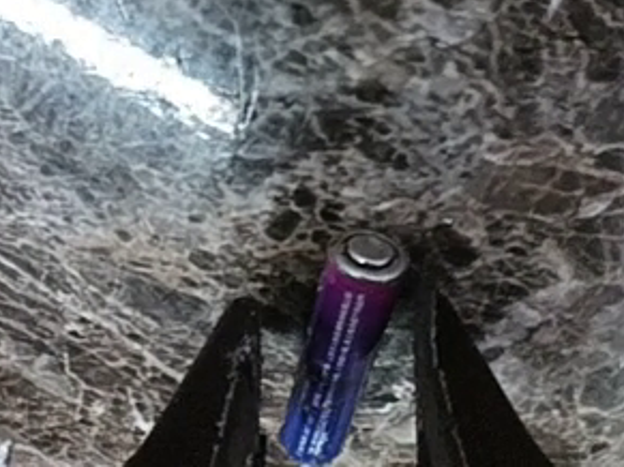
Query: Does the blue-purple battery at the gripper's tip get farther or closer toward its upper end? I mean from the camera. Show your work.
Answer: Ends: upper x=378, y=233; lower x=303, y=464
Axis, lower to upper (right, down, forward): (0.20, -0.80, -0.56)
Result: Closer.
